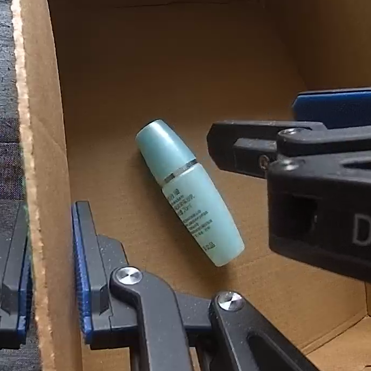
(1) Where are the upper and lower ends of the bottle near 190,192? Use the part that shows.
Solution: 146,126 and 231,259
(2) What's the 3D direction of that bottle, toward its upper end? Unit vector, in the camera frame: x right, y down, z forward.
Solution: [-0.56, -0.83, -0.01]
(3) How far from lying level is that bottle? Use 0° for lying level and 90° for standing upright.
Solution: 3°
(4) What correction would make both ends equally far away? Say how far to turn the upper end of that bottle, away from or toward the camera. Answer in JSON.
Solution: {"turn": "away", "degrees": 2}
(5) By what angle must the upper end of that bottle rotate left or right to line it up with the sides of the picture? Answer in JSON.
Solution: {"turn": "right", "degrees": 33}
